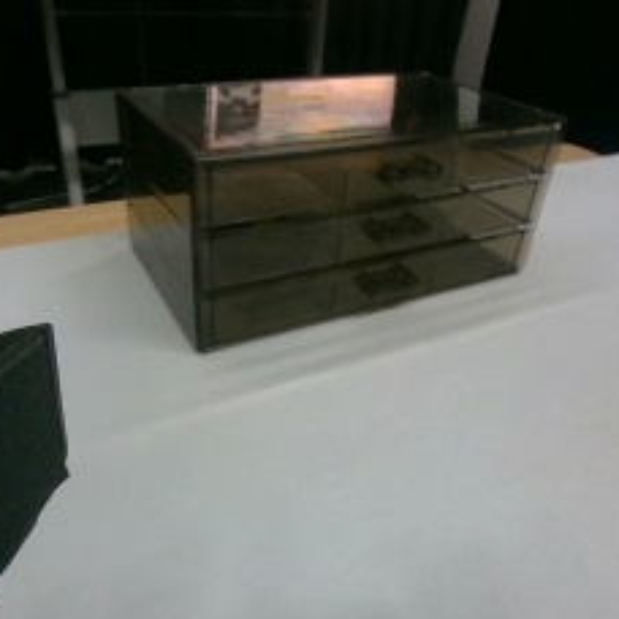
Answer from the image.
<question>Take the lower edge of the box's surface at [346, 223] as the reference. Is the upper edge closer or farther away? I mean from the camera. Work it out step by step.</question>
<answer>Normal (right, down, forward): (0.48, 0.49, -0.73)
Result: closer</answer>
